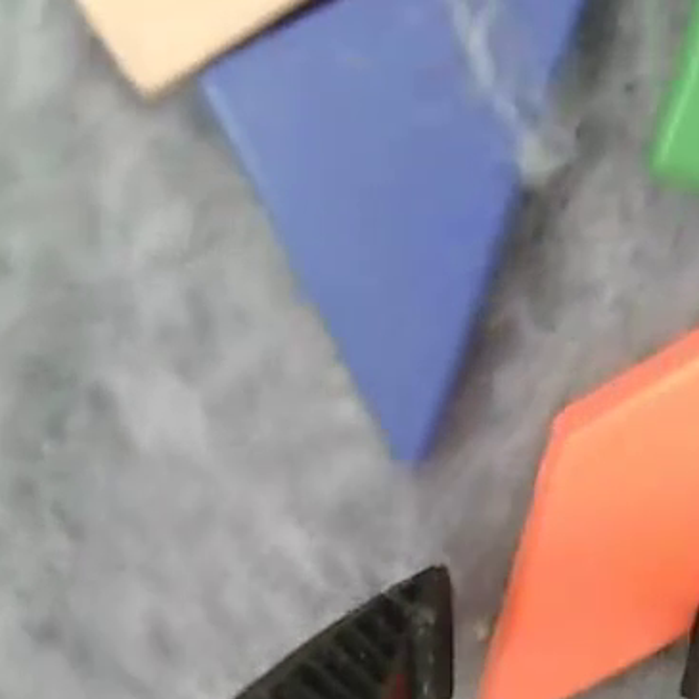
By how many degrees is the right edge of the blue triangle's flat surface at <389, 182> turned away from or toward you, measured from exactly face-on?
4° toward

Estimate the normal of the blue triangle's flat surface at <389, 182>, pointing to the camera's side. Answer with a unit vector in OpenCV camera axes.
(-0.12, 0.31, -0.94)

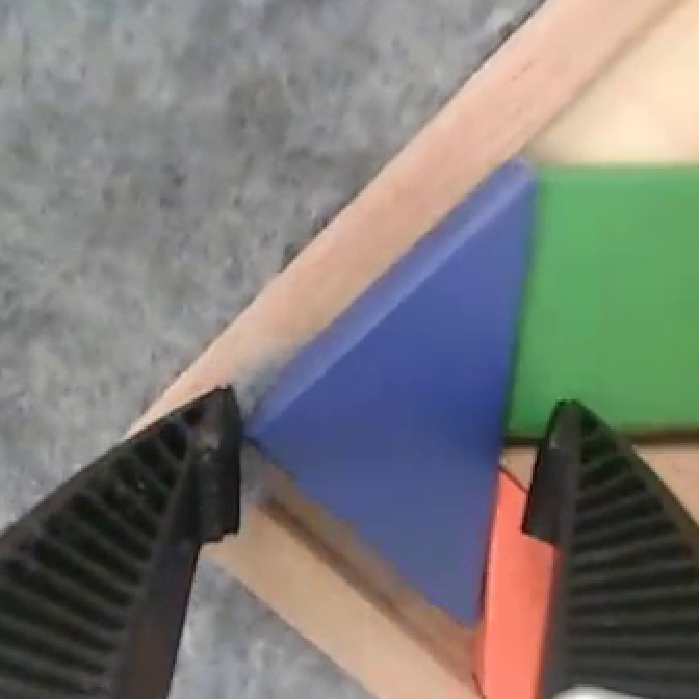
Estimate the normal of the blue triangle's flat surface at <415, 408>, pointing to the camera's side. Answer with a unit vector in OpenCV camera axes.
(0.11, 0.27, -0.96)

